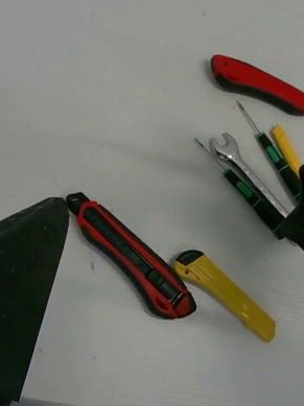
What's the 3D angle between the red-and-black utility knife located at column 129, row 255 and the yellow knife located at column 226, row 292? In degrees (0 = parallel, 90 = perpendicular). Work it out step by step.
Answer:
Ends: upper column 69, row 194; lower column 189, row 316
Axis, lower to upper (right, down, forward): x=-0.70, y=-0.71, z=0.03
Other ends: right column 275, row 334; left column 180, row 253
Other axis, left to right: x=0.75, y=0.66, z=0.07
Result: 7 deg
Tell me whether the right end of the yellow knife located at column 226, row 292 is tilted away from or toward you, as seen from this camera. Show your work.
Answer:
Ends: right column 275, row 334; left column 180, row 253
Axis, left to right (right, down, forward): x=0.75, y=0.66, z=0.07
Result: away from me
